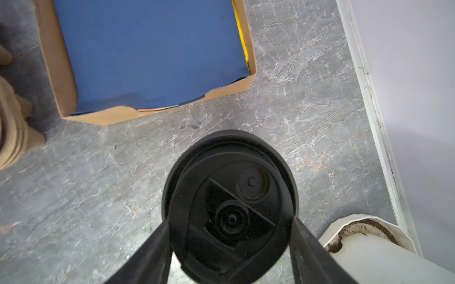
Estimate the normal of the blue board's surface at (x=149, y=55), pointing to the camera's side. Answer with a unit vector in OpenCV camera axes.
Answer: x=0.08, y=-0.01, z=-1.00
